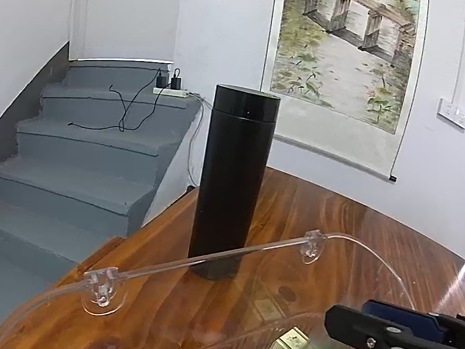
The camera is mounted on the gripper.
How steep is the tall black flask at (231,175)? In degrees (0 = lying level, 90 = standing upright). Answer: 89°.
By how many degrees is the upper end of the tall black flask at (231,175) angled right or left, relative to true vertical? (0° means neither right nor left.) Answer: Right by 1°.
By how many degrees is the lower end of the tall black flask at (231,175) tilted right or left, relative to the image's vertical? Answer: Left by 13°.
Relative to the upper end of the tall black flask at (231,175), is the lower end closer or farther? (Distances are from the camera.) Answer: Farther.
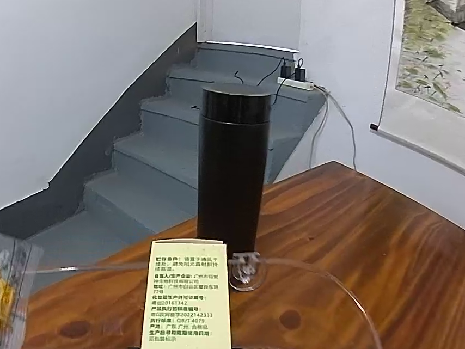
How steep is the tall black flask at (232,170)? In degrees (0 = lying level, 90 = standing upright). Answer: 88°.
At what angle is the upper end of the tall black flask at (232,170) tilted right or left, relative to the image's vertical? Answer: Right by 3°.
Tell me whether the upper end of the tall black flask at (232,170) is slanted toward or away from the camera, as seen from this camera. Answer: Toward the camera.
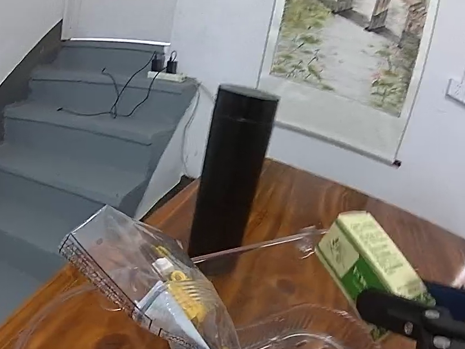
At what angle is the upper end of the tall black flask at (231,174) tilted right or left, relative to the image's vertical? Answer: Right by 14°.
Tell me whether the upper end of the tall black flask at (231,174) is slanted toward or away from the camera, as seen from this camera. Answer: Toward the camera.
